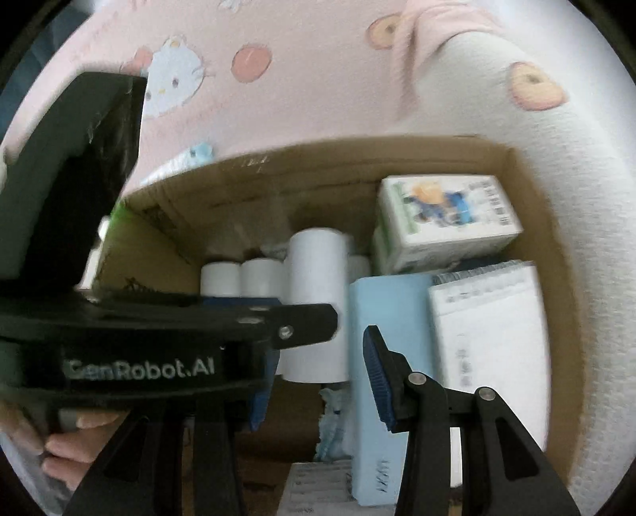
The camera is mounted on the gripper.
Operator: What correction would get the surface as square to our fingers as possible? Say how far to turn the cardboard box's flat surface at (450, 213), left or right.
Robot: Turn it 8° right
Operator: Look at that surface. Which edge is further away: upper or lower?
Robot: Upper
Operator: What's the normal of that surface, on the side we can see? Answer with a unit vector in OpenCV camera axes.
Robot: x=-0.11, y=-0.38, z=-0.92
